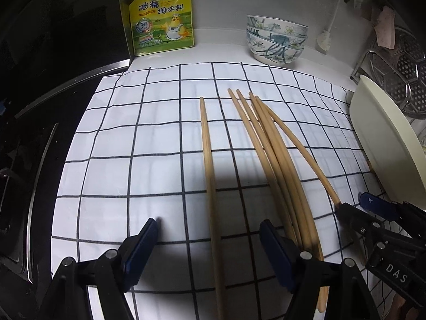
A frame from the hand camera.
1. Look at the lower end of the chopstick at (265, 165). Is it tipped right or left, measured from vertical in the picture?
right
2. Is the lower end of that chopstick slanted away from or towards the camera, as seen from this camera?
towards the camera
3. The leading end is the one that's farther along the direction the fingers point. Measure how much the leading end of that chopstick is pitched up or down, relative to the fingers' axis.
51 degrees up
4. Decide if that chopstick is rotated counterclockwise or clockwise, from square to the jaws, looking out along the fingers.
counterclockwise
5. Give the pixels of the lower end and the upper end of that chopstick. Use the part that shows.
(293, 245) and (228, 88)
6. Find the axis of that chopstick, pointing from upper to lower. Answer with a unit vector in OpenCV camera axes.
(0.24, 0.84, -0.48)
